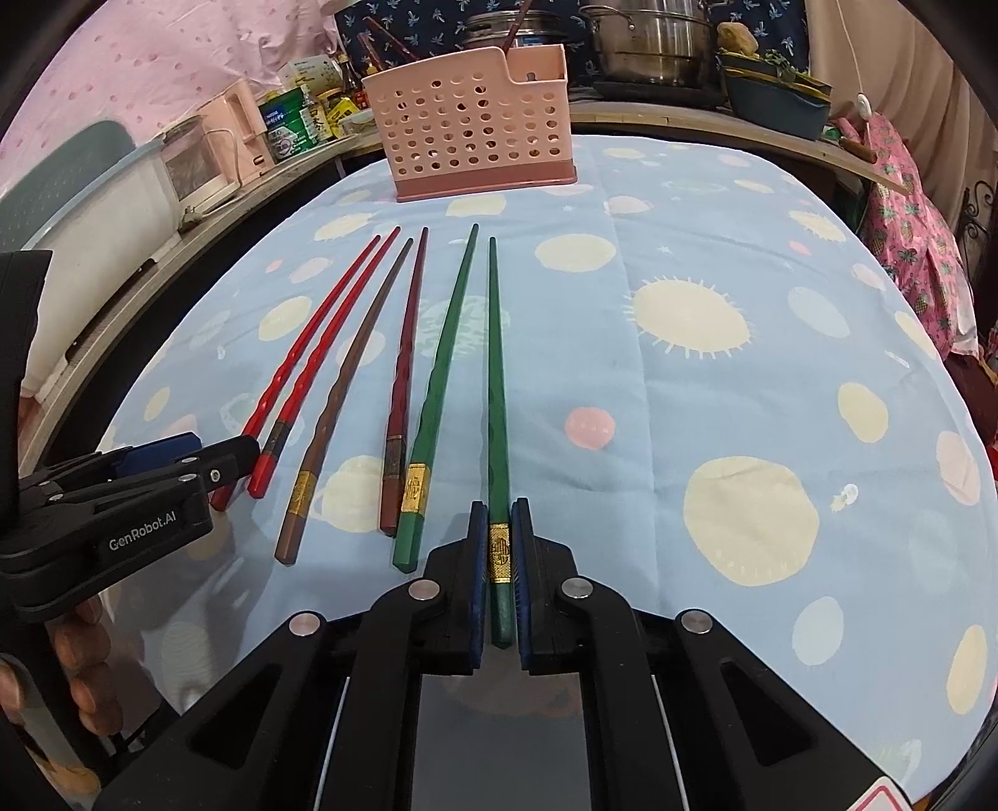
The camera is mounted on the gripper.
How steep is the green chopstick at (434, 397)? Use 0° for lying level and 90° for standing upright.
1°
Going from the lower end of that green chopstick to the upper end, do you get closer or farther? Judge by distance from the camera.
farther
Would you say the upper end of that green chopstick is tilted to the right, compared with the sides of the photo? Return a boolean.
true
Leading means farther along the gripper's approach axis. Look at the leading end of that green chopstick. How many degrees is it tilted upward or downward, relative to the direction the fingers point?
up by 38°
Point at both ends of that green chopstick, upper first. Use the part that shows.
(476, 224) and (403, 572)
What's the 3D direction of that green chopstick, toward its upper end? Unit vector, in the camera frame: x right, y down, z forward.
x=0.06, y=-0.77, z=0.63
